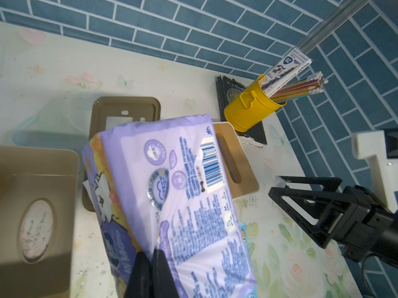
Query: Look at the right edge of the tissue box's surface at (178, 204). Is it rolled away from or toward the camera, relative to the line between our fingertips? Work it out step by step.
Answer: Normal (right, down, forward): x=0.78, y=-0.28, z=-0.56
Line between the fingertips: x=0.96, y=0.00, z=0.27
Result: away
